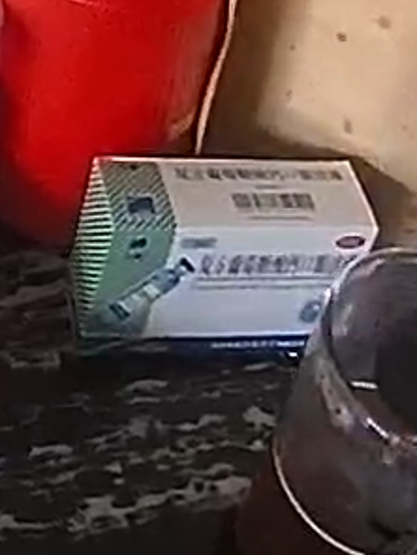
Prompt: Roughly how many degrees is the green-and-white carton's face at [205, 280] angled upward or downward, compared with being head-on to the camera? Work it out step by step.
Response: Normal (right, down, forward): (0.24, 0.69, -0.68)
Result: 46° downward

